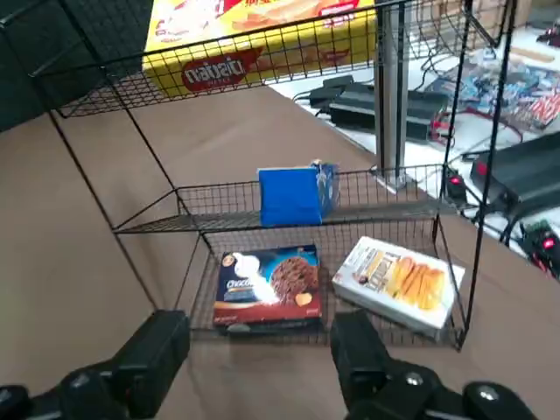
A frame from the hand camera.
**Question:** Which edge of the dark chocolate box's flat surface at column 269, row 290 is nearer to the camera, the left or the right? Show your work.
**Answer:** Normal (right, down, forward): x=-0.20, y=-0.68, z=-0.71
Result: The right edge.

